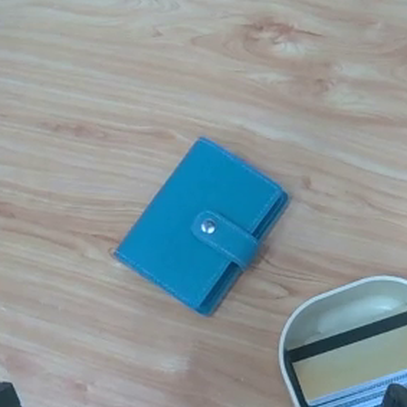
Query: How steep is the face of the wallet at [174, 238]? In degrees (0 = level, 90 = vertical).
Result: 1°
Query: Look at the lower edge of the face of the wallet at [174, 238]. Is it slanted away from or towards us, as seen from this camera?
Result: towards
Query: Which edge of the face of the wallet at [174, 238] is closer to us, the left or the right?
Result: right
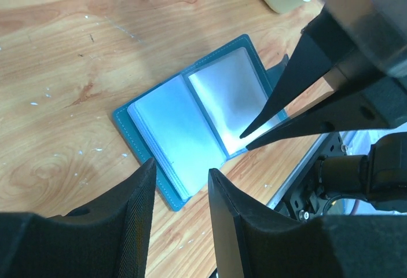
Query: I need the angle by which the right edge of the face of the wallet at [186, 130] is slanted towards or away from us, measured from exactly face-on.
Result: 34° away
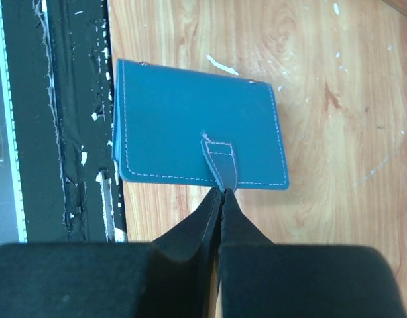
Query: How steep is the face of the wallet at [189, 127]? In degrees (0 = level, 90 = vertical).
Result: 48°
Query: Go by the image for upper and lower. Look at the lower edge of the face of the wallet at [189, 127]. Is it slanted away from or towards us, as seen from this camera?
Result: towards
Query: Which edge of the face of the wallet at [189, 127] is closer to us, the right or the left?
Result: left
